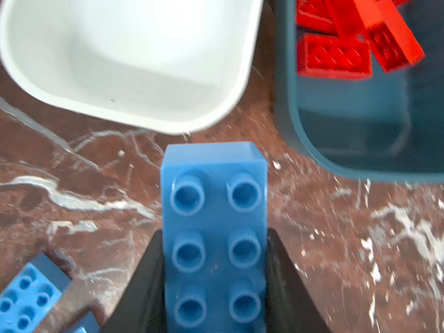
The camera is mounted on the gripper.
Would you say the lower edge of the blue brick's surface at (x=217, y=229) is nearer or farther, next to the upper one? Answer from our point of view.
farther

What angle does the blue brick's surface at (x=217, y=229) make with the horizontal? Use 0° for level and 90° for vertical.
13 degrees

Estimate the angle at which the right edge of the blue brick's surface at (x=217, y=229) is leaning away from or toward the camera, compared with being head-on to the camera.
5 degrees away from the camera

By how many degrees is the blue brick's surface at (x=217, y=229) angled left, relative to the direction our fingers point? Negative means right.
-4

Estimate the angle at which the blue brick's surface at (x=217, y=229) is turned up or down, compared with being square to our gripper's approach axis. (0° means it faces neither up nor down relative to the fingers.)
24 degrees up

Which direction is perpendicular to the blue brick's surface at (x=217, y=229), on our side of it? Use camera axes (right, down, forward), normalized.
x=0.09, y=0.29, z=-0.95

